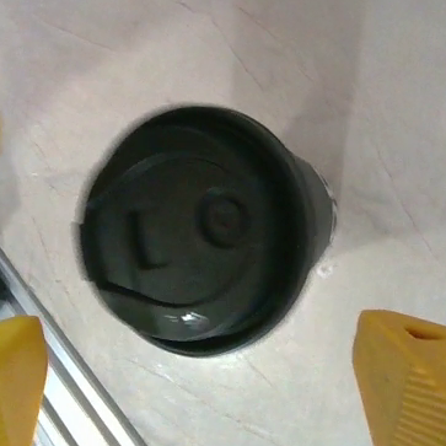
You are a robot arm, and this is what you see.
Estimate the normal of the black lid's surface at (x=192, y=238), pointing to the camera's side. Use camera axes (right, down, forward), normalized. [-0.39, 0.07, -0.92]
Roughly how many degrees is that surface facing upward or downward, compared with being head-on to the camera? 6 degrees downward
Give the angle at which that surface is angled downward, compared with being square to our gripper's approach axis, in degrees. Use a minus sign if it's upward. -30
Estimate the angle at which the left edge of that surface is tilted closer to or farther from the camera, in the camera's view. 27 degrees farther from the camera
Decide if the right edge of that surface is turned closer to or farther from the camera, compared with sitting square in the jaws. Closer to the camera
